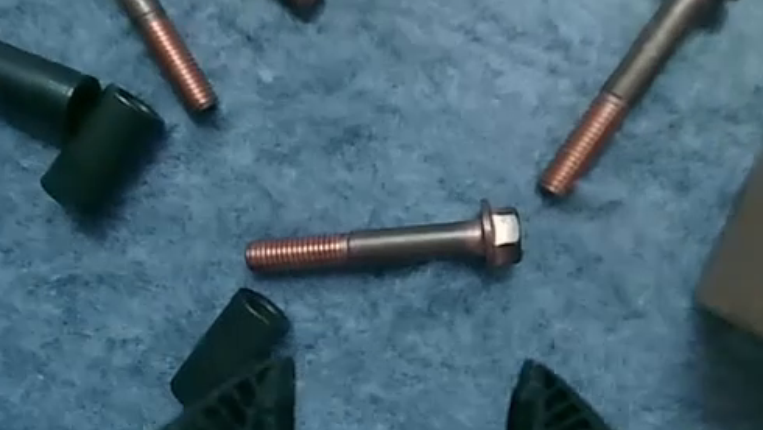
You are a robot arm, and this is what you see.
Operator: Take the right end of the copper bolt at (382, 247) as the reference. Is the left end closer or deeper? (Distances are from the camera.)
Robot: Deeper
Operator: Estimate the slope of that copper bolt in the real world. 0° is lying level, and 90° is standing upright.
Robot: 5 degrees
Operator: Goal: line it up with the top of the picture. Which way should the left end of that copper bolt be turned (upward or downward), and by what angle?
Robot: Turn it 5 degrees up
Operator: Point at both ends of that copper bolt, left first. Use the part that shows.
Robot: (246, 260) and (521, 234)
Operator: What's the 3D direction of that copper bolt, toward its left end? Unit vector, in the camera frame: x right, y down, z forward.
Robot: (-0.98, 0.10, 0.16)
